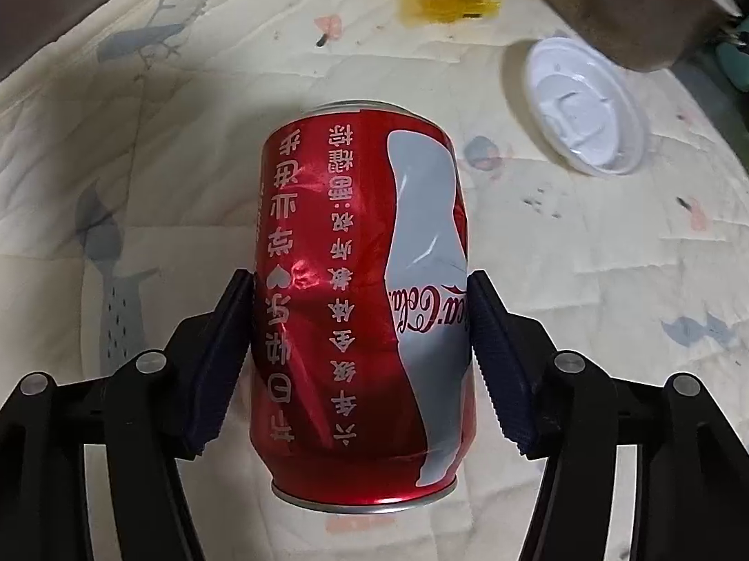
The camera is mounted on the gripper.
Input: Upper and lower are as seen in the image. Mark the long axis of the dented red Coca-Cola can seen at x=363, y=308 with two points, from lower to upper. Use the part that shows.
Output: x=362, y=513 and x=363, y=100
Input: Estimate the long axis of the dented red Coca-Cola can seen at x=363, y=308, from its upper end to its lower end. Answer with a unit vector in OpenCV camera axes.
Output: [0.01, 0.99, -0.11]
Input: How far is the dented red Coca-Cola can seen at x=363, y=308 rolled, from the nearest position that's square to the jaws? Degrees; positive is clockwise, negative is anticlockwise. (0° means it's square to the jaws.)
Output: 0
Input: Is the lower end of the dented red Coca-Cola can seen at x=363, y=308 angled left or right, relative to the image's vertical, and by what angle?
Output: 0°
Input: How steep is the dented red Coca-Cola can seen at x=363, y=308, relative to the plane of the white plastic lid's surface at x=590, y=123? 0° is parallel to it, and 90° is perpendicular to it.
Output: 5°
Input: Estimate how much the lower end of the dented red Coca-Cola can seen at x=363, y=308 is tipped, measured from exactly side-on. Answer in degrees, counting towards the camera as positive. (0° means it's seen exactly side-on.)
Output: 3
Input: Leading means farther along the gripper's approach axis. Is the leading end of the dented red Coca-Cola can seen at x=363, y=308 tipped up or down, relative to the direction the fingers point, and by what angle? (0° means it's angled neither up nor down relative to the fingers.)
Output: 53° up
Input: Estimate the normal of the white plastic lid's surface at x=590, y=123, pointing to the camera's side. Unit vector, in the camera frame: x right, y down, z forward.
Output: [0.23, -0.20, -0.95]
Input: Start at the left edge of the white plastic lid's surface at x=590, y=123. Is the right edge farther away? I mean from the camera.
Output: yes
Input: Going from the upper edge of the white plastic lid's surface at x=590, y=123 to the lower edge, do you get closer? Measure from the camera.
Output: yes
